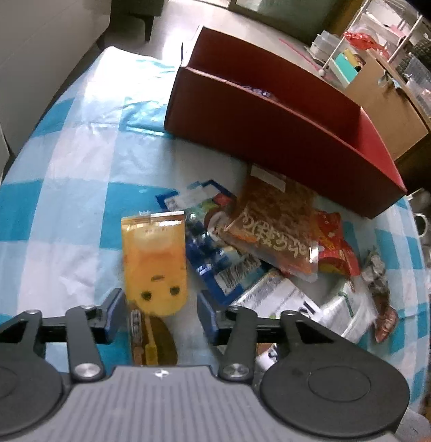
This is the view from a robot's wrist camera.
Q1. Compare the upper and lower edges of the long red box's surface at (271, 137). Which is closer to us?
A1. Upper

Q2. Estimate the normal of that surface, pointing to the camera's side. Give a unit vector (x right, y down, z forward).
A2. (-0.11, 0.84, -0.54)

